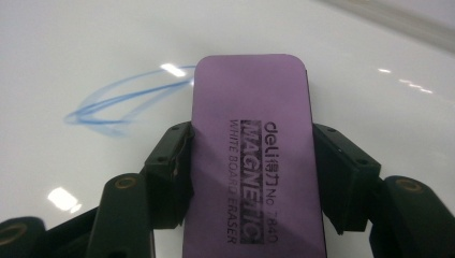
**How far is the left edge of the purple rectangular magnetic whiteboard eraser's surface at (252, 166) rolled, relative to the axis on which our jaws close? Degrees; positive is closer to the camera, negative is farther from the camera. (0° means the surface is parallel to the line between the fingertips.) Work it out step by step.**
Normal (right, down, forward): (-0.06, -0.27, -0.96)
Line between the fingertips: (1.00, 0.01, 0.01)
Result: -4

